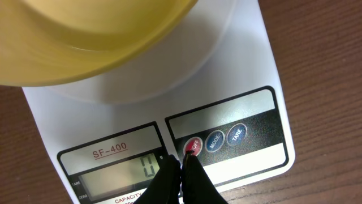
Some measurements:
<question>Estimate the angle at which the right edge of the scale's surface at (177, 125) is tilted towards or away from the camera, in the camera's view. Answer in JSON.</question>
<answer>{"direction": "none", "degrees": 0}</answer>
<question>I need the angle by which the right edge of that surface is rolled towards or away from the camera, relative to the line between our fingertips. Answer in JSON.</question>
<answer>{"direction": "away", "degrees": 1}</answer>
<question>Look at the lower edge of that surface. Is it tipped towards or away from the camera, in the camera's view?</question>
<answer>away</answer>
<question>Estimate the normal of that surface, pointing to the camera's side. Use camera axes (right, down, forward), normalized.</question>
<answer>(0.01, 0.18, -0.98)</answer>
